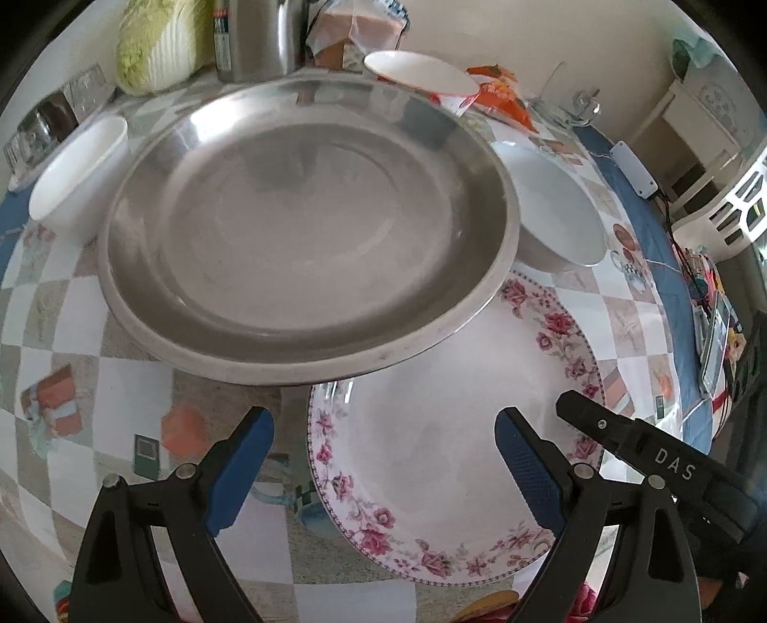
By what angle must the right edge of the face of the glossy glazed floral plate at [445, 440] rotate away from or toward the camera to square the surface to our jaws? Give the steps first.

Normal (right, down, forward): (0.20, -0.39, -0.90)
Line between the fingertips: (1.00, 0.01, 0.02)
Result: Turn it toward the camera by 10°

